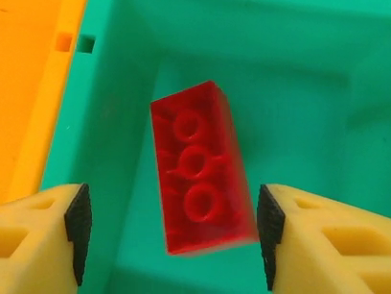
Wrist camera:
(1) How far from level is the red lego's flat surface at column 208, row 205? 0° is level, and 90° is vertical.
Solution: 6°
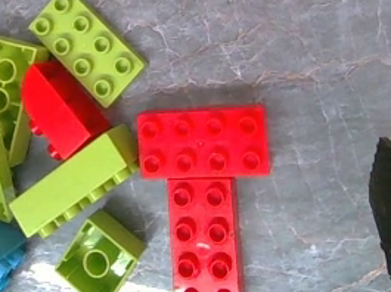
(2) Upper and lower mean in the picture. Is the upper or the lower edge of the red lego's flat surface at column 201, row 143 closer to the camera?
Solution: the upper edge
